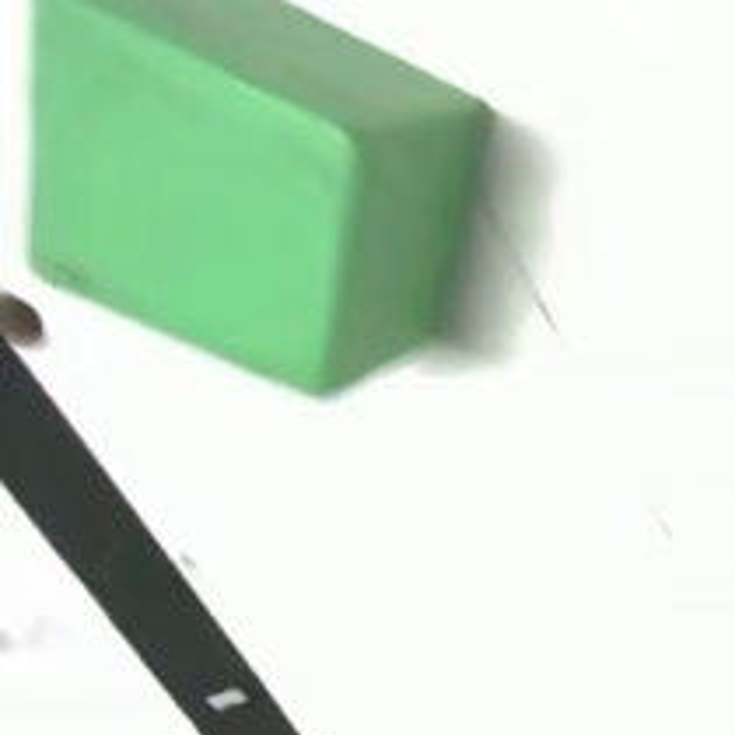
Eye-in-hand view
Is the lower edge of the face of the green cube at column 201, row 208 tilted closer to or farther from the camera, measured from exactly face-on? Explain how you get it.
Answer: Normal (right, down, forward): [-0.44, 0.27, -0.85]
Result: farther
